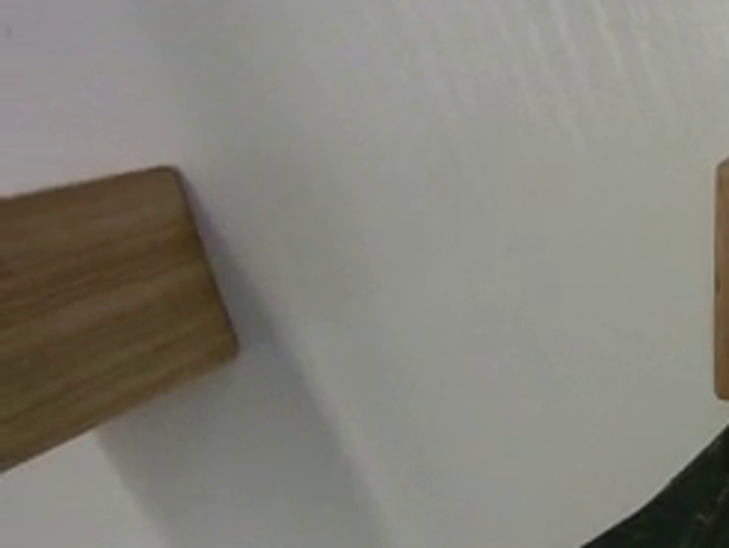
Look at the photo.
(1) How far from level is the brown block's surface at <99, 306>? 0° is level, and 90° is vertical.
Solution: 89 degrees.
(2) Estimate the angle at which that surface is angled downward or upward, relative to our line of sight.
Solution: 11 degrees up.
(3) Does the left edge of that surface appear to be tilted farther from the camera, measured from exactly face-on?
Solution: Nope.
